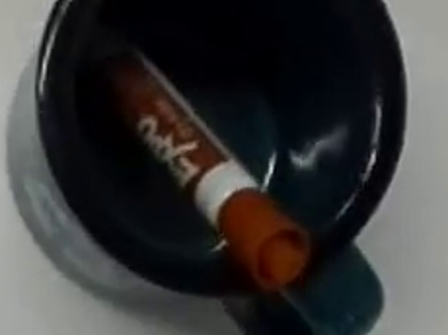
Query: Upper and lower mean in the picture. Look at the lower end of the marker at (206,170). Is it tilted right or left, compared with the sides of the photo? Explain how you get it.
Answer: Ends: lower (296,279); upper (111,56)
Result: Right.
